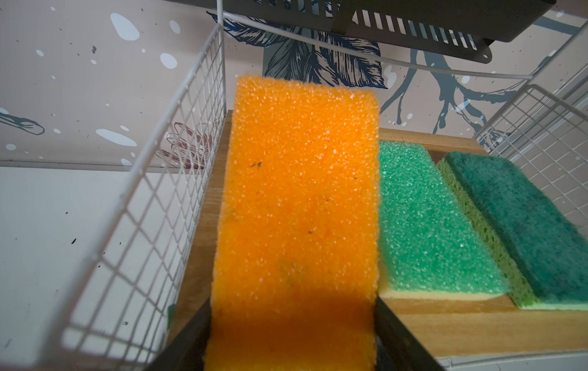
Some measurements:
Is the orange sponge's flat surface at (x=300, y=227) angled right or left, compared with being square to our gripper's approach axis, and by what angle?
Right by 7°
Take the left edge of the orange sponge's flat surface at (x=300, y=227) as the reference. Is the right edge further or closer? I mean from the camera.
Further
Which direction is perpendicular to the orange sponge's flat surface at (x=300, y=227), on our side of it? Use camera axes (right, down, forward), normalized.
(0.12, -0.16, -0.98)
